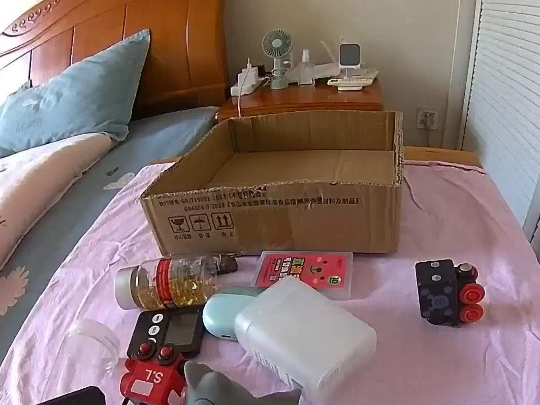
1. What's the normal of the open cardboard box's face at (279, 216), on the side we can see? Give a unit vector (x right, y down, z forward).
(-0.24, 0.50, -0.83)
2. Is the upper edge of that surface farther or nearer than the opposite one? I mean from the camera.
Nearer
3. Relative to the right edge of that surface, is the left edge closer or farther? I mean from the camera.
Farther
